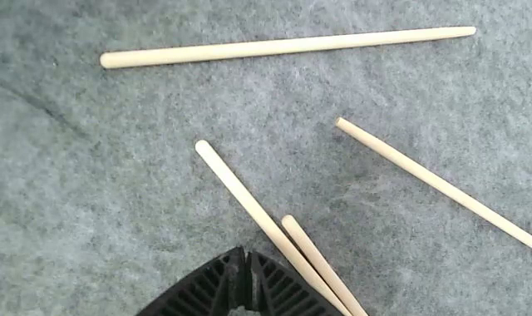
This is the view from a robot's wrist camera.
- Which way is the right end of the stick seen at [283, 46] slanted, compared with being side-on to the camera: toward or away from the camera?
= Away from the camera
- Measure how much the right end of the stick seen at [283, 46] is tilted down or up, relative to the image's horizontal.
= Up by 5 degrees
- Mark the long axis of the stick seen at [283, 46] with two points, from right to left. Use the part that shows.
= [475, 31] and [100, 61]
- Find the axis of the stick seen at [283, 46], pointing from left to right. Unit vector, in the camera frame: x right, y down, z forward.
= (0.91, -0.18, 0.36)
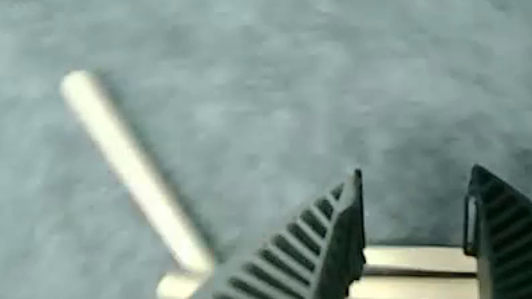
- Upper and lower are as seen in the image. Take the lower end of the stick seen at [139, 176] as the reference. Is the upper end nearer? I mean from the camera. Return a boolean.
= False
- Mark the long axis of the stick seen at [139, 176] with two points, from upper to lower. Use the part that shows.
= [72, 72] and [203, 274]
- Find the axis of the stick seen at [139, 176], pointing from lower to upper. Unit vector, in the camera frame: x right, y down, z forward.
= (-0.53, -0.84, 0.09)
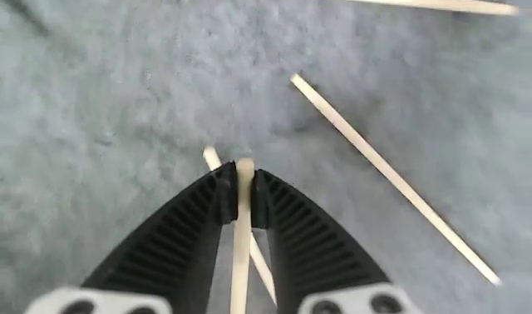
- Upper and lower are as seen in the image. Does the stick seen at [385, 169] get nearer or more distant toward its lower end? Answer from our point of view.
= More distant
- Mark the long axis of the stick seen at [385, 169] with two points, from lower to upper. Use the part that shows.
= [499, 284] and [293, 75]
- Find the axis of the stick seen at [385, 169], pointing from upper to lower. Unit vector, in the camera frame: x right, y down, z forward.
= (0.69, 0.59, 0.41)
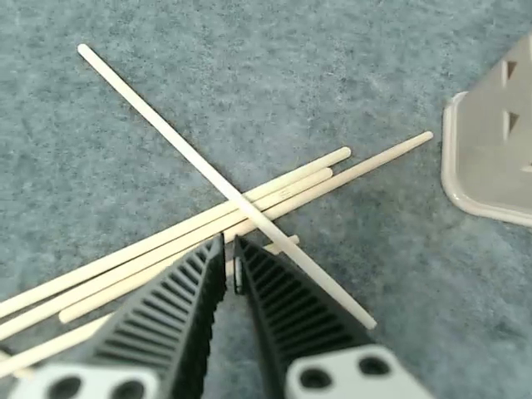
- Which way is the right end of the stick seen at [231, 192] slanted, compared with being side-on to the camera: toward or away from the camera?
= Toward the camera
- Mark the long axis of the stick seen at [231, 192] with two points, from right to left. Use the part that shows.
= [372, 327] and [78, 46]
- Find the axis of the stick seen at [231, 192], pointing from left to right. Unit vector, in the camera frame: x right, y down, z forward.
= (0.72, 0.68, -0.17)
